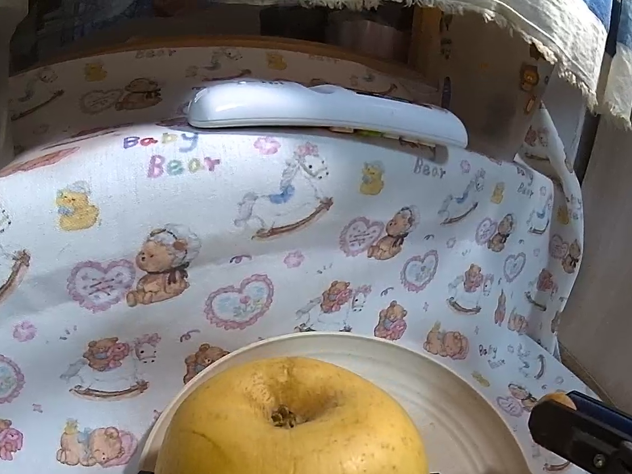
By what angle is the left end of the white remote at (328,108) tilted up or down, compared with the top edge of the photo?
6° up
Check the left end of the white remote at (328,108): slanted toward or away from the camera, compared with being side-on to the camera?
toward
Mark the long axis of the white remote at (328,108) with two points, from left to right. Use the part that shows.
(185,108) and (468,138)
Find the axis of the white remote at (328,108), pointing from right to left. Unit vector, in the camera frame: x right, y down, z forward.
[-0.93, 0.04, -0.36]
